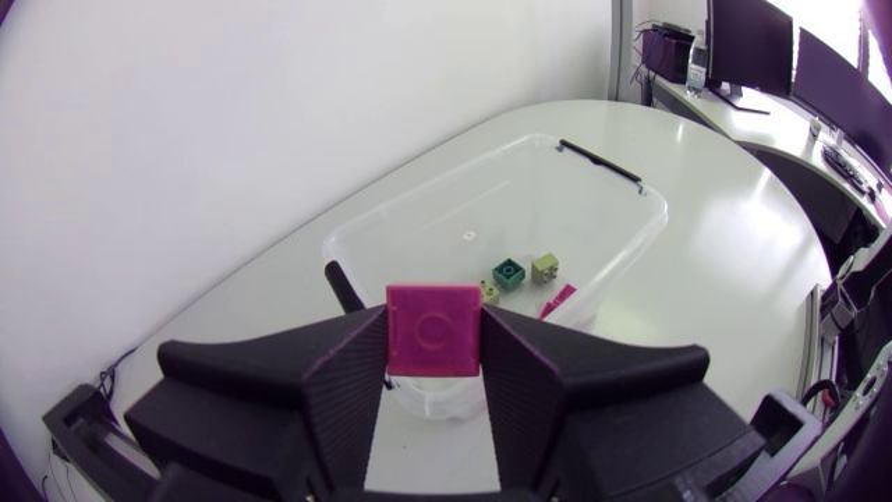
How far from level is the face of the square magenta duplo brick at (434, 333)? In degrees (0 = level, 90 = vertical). 42°.
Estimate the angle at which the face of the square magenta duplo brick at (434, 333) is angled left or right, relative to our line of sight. 2° left.
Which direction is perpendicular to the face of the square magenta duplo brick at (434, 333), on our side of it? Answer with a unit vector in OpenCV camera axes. x=0.00, y=-0.03, z=-1.00
